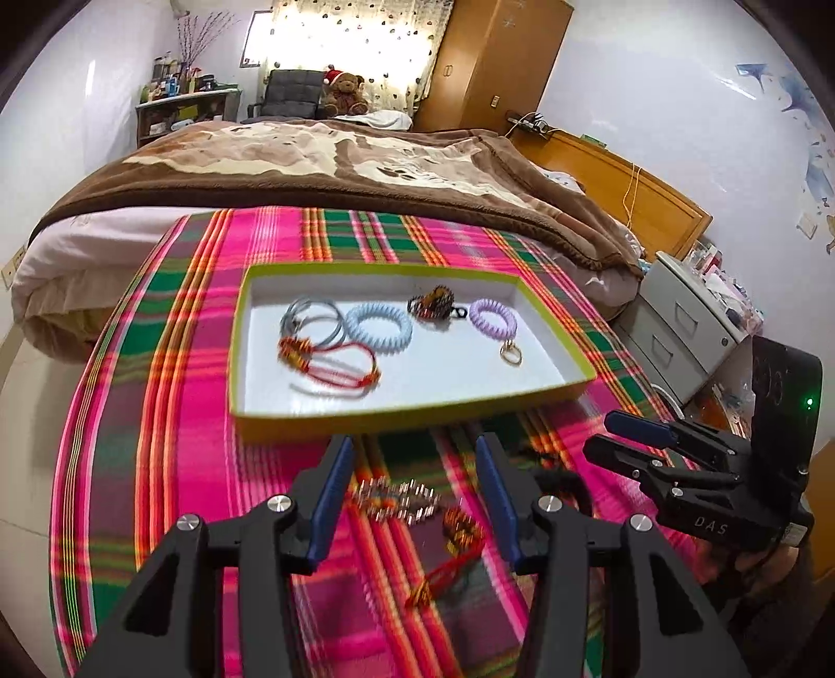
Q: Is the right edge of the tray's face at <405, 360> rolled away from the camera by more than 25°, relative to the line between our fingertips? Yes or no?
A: No.
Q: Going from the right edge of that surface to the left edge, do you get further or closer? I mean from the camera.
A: Closer.
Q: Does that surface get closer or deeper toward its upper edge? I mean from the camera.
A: Deeper.
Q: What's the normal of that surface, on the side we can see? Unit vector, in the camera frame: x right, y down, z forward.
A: (0.27, -0.70, -0.66)
